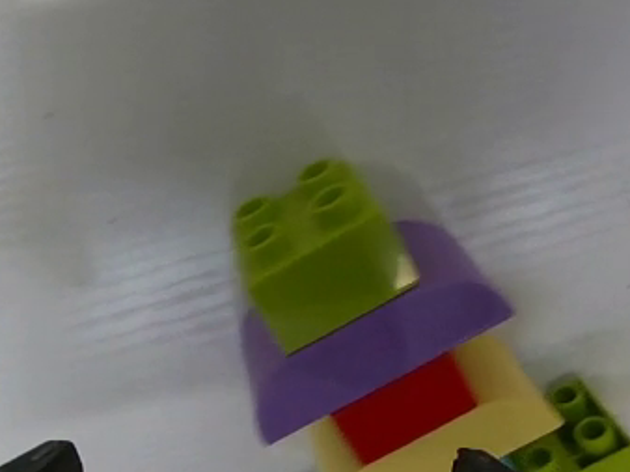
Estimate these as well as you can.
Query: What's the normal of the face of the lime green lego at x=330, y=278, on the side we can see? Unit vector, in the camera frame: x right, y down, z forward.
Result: x=0.17, y=0.35, z=-0.92
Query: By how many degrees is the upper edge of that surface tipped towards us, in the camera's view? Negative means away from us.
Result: 24
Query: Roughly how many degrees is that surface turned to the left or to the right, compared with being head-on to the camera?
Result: 12 degrees to the right
